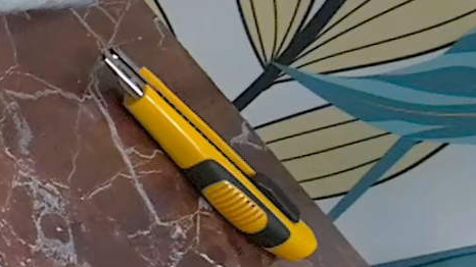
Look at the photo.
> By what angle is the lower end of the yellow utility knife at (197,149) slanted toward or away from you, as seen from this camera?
18° away
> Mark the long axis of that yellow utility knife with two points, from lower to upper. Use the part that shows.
(304,258) and (103,53)
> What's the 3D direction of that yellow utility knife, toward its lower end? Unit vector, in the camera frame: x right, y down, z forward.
x=0.59, y=0.75, z=0.31
